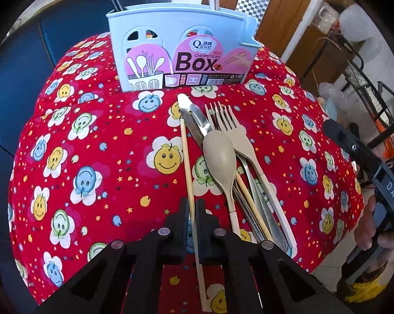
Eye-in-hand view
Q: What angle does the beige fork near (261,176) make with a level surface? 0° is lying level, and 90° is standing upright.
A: 0°
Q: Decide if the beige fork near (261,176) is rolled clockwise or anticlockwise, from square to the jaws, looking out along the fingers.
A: anticlockwise
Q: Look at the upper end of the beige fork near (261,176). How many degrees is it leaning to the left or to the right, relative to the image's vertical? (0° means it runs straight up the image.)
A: left by 28°
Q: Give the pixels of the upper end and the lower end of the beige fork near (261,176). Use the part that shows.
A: (214,102) and (296,254)
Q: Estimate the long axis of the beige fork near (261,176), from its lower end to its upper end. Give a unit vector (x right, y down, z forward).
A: [-0.43, -0.84, 0.32]
